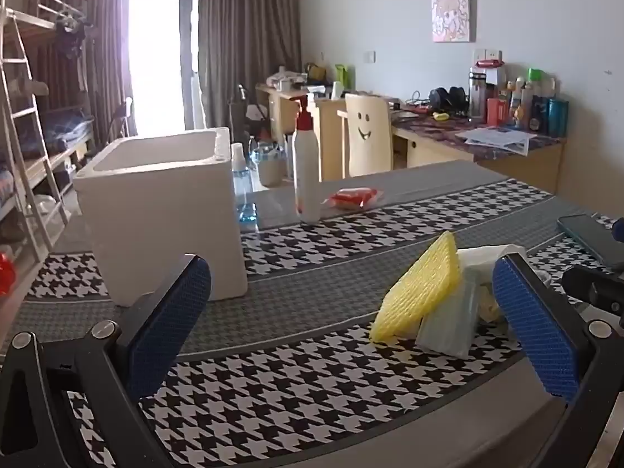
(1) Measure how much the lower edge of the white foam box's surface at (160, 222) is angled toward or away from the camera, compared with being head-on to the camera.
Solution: 27 degrees away
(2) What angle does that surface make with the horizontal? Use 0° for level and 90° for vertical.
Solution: 89 degrees
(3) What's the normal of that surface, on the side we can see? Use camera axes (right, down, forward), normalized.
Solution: [0.26, 0.47, -0.84]
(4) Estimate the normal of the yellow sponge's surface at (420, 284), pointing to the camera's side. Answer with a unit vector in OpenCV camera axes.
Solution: [-0.85, -0.49, -0.22]
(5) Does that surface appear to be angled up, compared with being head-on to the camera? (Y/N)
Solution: Y
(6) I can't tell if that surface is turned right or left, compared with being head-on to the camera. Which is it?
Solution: Left
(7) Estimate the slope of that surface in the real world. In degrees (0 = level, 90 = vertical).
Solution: 55 degrees
